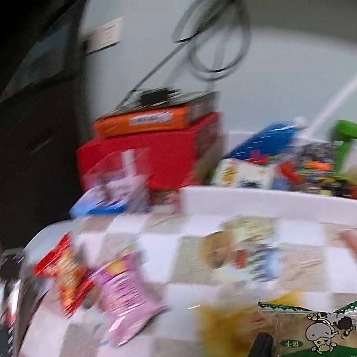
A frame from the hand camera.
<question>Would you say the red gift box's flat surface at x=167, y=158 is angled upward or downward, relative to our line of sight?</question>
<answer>Down.</answer>
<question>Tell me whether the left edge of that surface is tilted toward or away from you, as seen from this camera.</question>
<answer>Away.</answer>
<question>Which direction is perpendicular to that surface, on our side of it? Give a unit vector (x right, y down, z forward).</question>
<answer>(-0.36, 0.28, -0.89)</answer>
